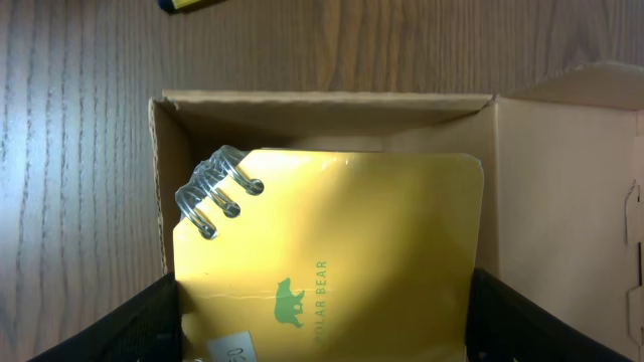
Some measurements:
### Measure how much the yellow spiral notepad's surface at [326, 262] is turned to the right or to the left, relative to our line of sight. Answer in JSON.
{"direction": "right", "degrees": 5}

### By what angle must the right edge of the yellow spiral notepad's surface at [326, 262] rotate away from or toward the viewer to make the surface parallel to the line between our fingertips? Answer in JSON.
{"turn": "toward", "degrees": 4}

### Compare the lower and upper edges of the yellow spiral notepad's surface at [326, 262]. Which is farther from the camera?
the lower edge

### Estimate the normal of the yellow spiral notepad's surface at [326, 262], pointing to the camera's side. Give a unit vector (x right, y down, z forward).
(0.07, 0.10, -0.99)

